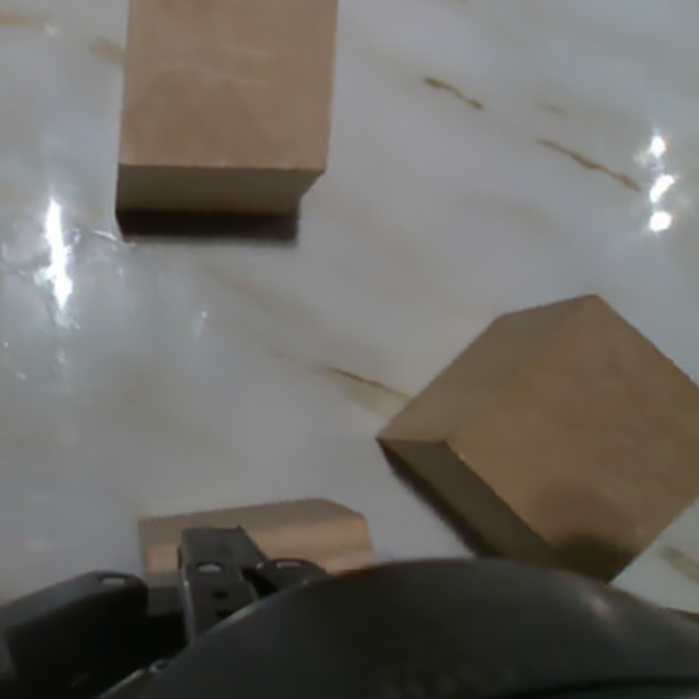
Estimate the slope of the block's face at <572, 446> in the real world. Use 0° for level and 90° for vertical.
2 degrees.
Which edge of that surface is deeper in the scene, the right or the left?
Right.
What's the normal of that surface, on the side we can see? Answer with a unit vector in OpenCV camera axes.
(0.24, -0.07, -0.97)
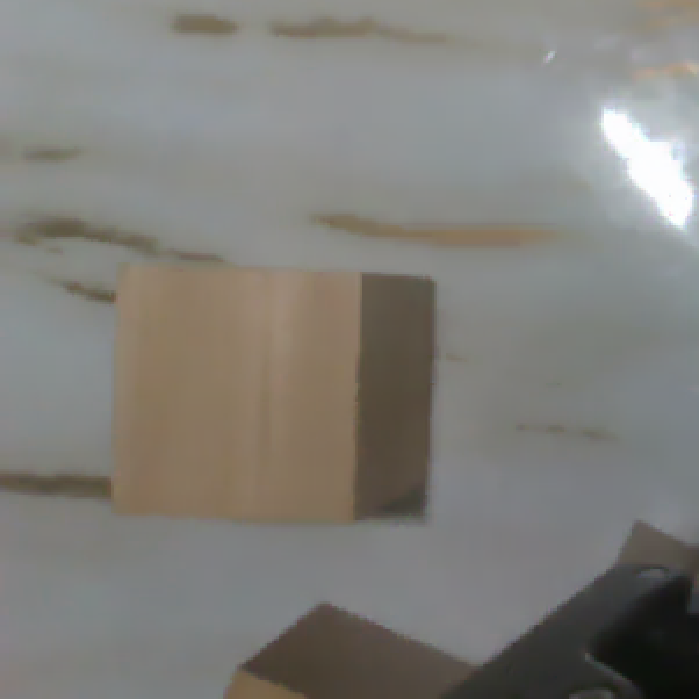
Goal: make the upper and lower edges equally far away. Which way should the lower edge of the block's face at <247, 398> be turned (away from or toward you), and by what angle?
Turn it toward me by 5 degrees.
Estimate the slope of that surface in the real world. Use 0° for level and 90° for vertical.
1 degree.
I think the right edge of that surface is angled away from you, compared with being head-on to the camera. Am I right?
No.
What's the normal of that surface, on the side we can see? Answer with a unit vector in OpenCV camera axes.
(-0.33, 0.04, -0.94)
